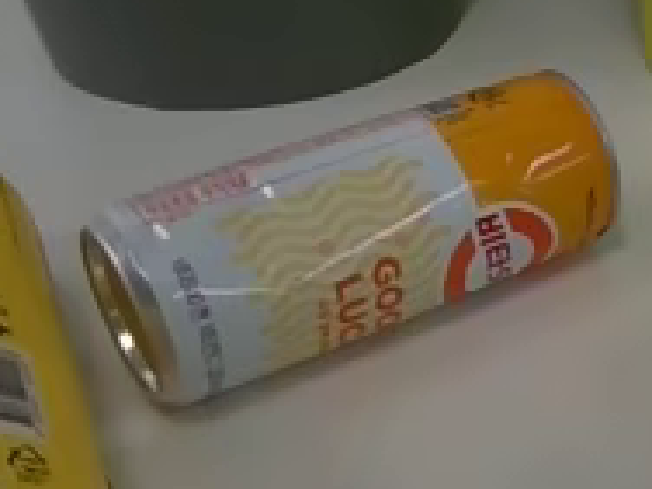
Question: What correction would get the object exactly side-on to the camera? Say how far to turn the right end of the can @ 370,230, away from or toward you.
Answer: turn it toward me by 20°

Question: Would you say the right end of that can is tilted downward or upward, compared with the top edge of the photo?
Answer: upward

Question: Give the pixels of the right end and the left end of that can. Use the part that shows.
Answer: 606,136 and 111,332

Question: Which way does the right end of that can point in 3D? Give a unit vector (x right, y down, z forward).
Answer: (0.88, -0.37, 0.30)

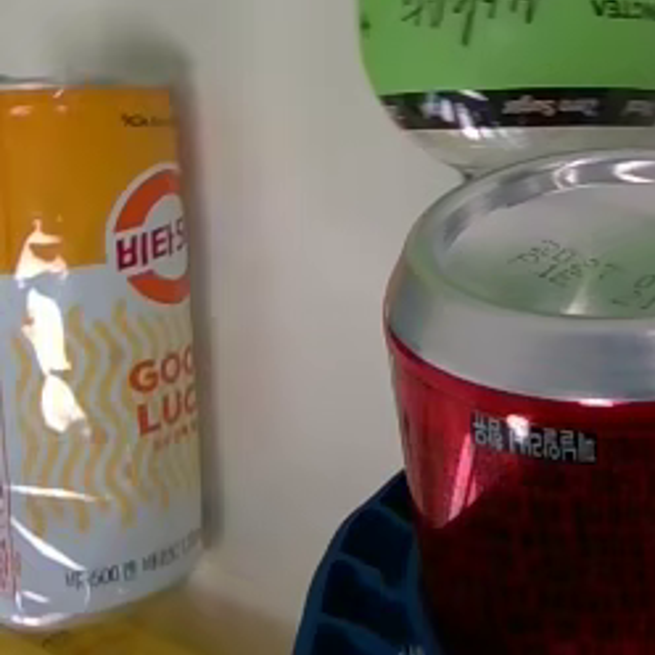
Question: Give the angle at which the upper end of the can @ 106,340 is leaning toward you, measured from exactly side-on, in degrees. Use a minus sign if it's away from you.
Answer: 10

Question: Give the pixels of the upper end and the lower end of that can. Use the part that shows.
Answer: 94,83 and 122,612

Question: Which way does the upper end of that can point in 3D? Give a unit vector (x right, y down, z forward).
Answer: (-0.07, -0.98, -0.17)

